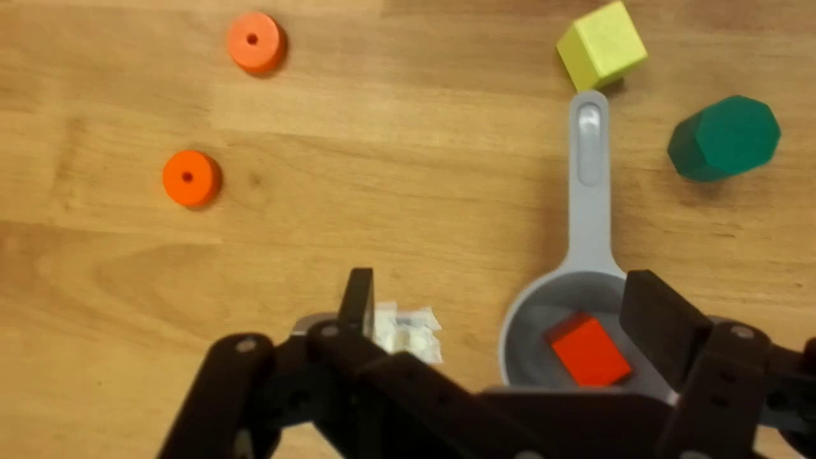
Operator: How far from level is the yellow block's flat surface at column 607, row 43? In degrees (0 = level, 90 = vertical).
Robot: 1°
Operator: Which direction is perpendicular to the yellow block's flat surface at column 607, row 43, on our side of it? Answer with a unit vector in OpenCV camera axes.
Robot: (-0.13, 0.01, -0.99)
